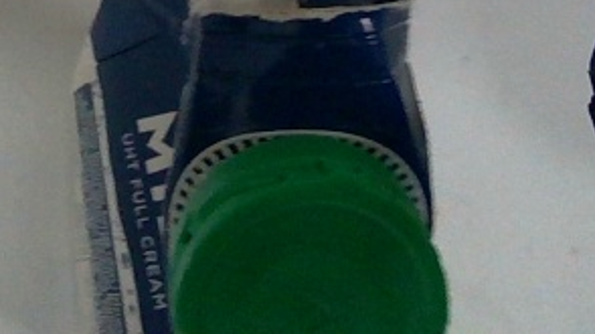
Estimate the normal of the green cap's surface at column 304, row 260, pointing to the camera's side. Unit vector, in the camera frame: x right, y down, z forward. [0.07, 0.36, -0.93]
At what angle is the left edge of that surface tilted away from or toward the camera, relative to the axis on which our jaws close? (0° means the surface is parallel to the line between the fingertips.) Away by 5 deg.
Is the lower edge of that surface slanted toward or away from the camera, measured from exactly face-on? Away.
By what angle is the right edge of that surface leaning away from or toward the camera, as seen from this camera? Away by 5 deg.
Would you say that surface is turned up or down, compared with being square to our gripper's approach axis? Up.
